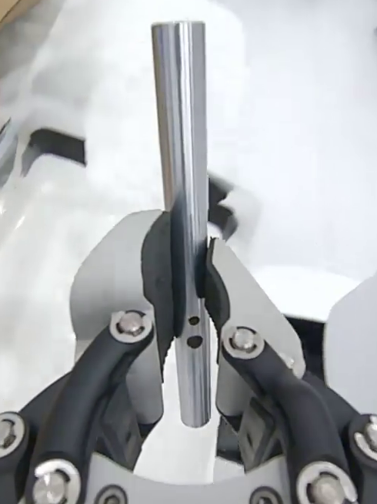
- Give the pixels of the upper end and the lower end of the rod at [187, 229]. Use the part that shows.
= [178, 21] and [196, 427]
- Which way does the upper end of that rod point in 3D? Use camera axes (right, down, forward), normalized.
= x=-0.04, y=-0.93, z=-0.36
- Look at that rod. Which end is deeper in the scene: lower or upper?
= lower
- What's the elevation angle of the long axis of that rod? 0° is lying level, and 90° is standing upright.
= 41°
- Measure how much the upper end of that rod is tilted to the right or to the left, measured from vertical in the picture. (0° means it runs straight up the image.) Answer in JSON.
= {"direction": "left", "degrees": 3}
